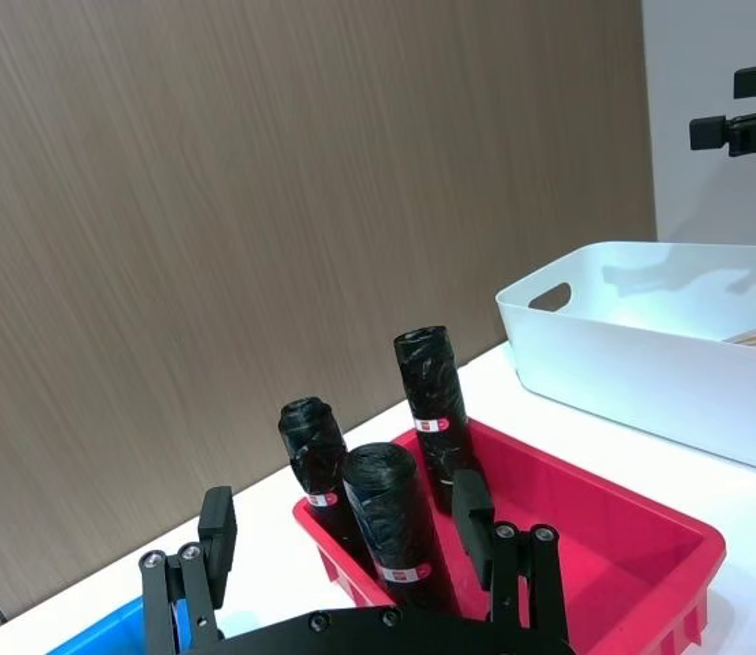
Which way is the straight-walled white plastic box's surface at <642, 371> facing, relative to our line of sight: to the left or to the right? Left.
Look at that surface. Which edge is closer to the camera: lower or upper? Upper.
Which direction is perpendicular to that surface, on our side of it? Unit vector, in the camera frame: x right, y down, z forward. (-0.77, 0.48, -0.43)
